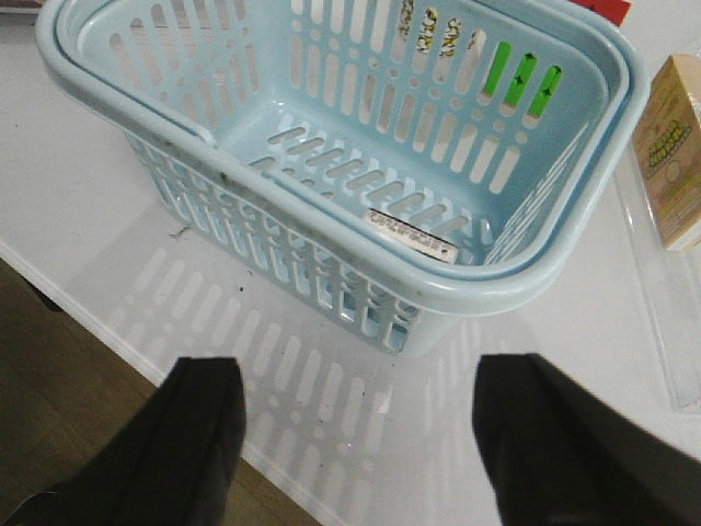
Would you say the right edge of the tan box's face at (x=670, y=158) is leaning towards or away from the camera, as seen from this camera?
Towards the camera

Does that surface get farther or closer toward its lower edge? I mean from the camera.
Closer

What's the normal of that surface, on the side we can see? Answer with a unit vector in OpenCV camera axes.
x=-0.99, y=-0.08, z=-0.07

